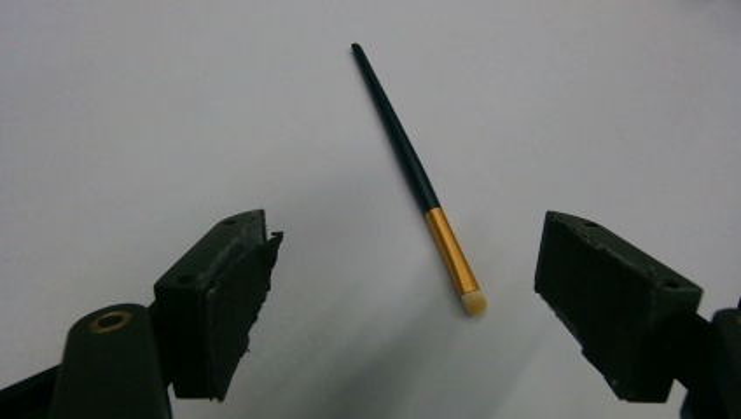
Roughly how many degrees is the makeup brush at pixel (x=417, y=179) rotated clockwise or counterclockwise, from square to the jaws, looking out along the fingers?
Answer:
25 deg counterclockwise
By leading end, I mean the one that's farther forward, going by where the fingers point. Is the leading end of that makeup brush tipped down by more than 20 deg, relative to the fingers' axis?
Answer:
no
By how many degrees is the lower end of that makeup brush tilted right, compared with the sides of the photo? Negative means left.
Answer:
25
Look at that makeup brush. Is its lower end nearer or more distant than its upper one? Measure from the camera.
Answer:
nearer
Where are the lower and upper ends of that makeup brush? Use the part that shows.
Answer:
(x=479, y=314) and (x=354, y=44)
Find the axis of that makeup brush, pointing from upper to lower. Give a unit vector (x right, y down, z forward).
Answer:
[0.31, 0.83, -0.47]
